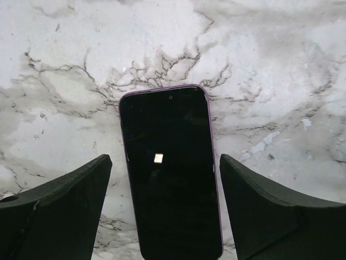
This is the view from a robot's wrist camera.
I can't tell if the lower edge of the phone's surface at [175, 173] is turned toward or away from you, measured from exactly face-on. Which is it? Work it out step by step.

Normal (right, down, forward): (-0.09, 0.13, -0.99)
Result: away from me

